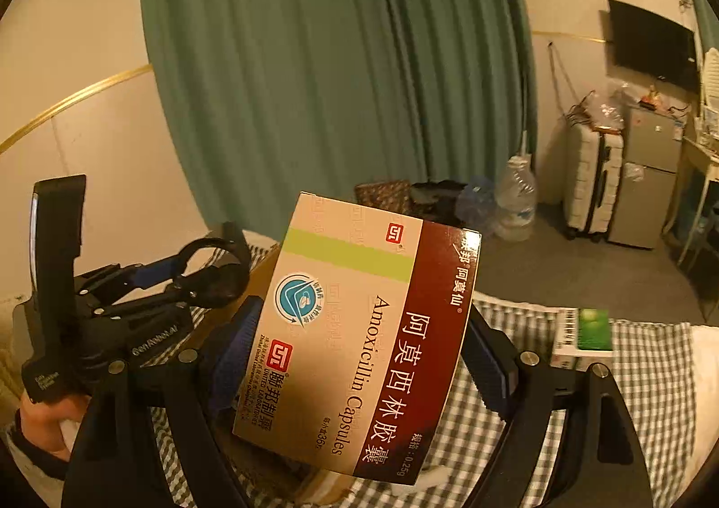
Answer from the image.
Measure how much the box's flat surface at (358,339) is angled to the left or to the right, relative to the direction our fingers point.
to the left by 3°
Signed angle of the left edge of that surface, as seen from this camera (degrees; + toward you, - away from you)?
-3
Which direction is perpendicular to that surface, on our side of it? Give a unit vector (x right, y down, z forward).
(-0.04, -0.18, -0.98)
